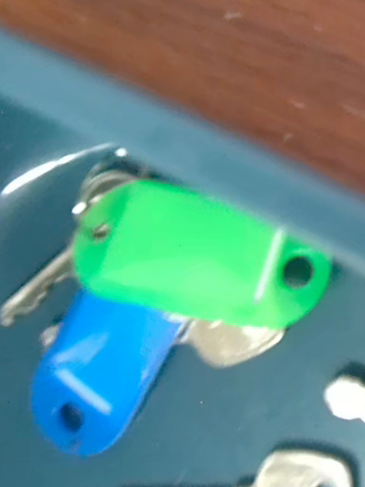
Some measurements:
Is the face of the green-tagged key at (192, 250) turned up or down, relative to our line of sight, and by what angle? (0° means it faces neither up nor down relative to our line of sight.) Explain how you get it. Normal (right, down, forward): (-0.36, -0.08, -0.93)
Result: up by 4°
